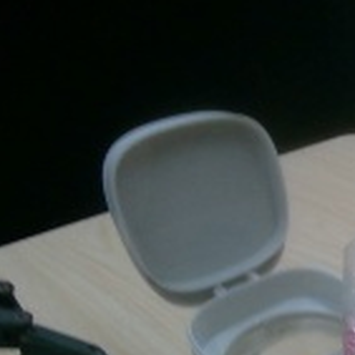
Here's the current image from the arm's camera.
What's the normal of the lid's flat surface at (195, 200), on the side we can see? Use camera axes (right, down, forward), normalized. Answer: [0.44, 0.23, -0.87]
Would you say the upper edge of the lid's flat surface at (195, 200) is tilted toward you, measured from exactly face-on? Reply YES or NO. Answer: YES
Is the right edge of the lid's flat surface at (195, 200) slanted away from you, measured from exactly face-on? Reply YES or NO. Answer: YES
